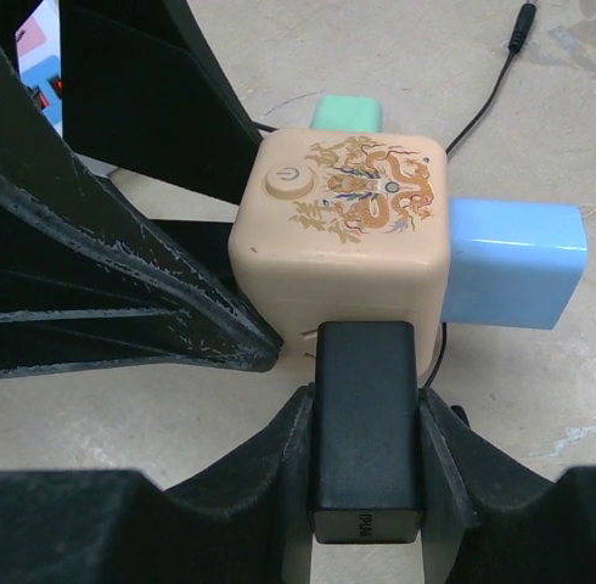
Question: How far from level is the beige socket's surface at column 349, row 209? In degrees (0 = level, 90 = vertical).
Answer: 20°

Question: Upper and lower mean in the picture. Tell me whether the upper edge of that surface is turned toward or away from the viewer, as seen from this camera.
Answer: Away

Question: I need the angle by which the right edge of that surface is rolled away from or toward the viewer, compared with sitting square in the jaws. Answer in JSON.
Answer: {"direction": "away", "degrees": 1}

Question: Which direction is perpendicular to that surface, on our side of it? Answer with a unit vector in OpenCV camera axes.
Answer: [-0.10, -0.58, -0.81]

